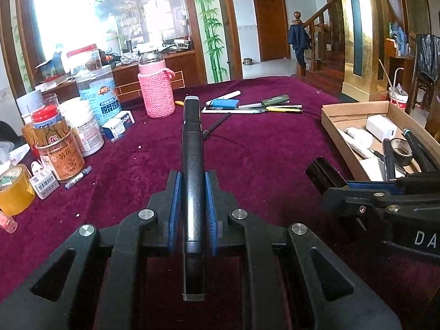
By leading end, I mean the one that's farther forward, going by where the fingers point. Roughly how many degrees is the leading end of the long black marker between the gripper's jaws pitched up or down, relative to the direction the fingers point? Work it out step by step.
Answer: Ends: upper (191, 95); lower (195, 301)
Axis, lower to upper (right, down, forward): (-0.10, -0.87, 0.48)
Fingers: (-0.15, -0.45, 0.88)
Result: up by 34°
